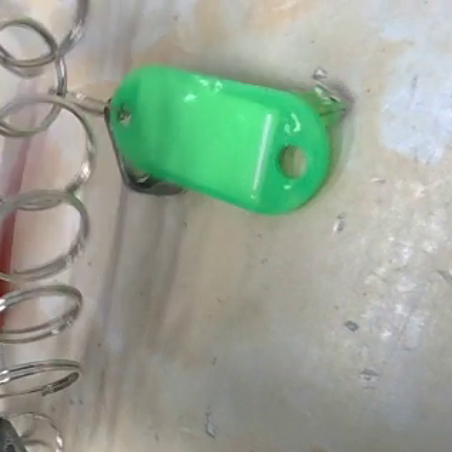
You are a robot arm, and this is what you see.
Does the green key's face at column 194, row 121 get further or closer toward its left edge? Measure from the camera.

further

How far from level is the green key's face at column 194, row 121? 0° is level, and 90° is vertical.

3°

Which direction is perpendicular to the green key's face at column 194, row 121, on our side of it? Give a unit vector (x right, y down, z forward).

x=-0.71, y=0.03, z=-0.70

